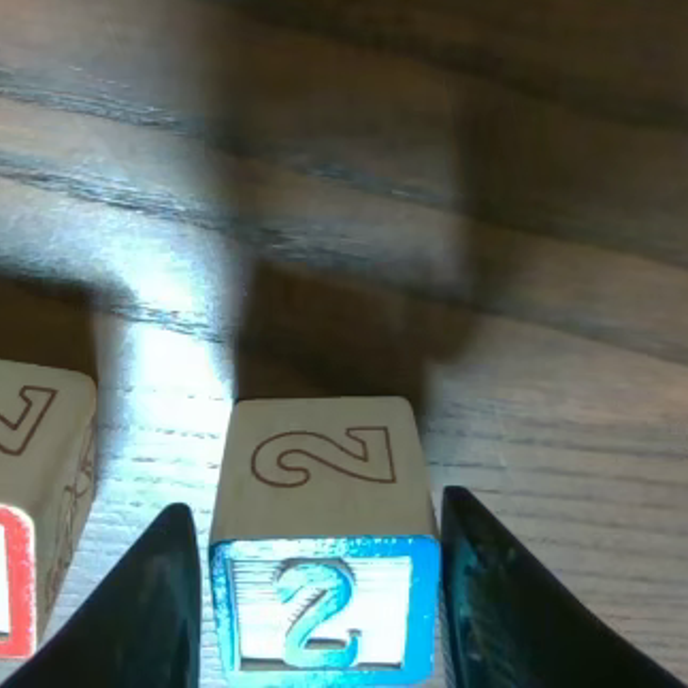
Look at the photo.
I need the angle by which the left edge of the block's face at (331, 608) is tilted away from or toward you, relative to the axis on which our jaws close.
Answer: away by 1 degree
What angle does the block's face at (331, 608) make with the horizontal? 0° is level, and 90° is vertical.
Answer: 6 degrees
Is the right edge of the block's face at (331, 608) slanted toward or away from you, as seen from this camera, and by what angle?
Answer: away by 1 degree
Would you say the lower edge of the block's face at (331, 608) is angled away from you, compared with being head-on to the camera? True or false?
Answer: true
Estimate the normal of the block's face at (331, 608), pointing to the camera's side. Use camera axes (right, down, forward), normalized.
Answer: (0.04, 0.42, -0.91)
